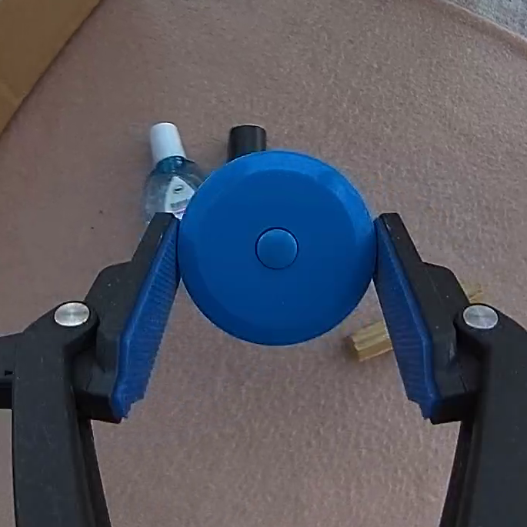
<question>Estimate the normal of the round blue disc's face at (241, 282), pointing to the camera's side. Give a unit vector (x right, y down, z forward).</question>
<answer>[-0.06, 0.14, -0.99]</answer>
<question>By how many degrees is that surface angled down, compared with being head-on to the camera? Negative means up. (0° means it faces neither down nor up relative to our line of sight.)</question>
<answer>10</answer>
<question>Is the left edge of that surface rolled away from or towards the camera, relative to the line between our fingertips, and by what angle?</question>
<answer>2 degrees away.</answer>
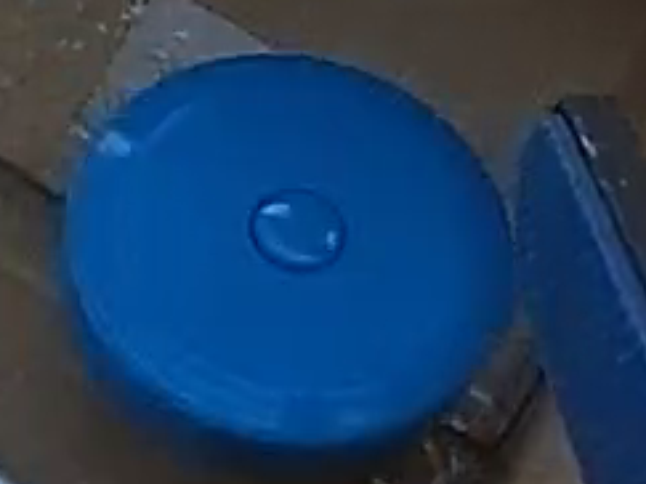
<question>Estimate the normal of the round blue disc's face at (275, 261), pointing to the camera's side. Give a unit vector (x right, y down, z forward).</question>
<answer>[0.05, -0.16, -0.99]</answer>
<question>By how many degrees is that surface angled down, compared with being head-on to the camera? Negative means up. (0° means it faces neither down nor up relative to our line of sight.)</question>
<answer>-9</answer>
